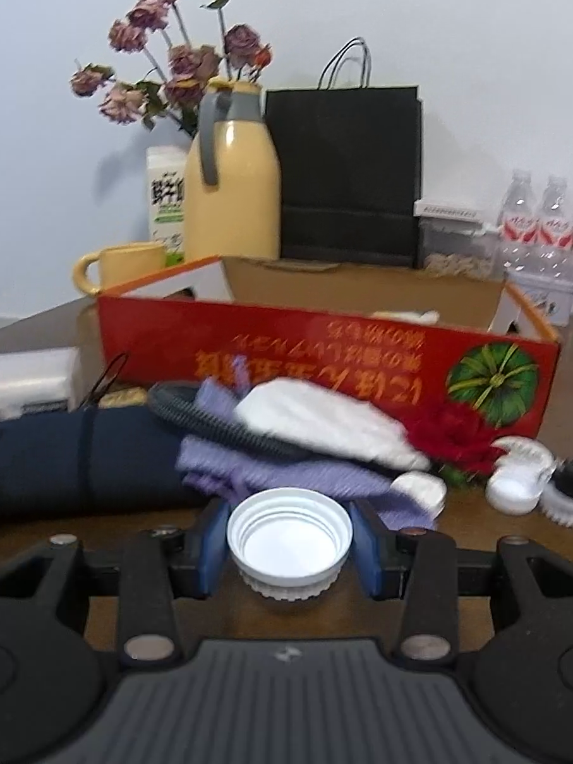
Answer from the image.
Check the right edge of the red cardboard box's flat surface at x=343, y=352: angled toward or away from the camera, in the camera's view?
Toward

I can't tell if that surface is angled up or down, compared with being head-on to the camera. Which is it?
Down

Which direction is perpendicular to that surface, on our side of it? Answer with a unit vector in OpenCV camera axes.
x=-0.29, y=0.40, z=-0.87

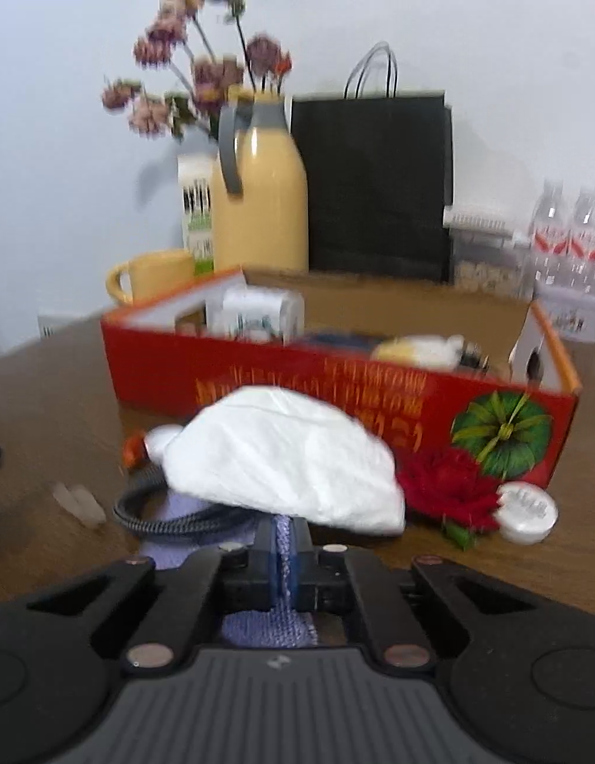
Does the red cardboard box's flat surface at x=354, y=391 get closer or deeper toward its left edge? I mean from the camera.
Deeper

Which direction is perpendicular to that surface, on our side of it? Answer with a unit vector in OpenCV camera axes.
x=-0.38, y=0.43, z=-0.82

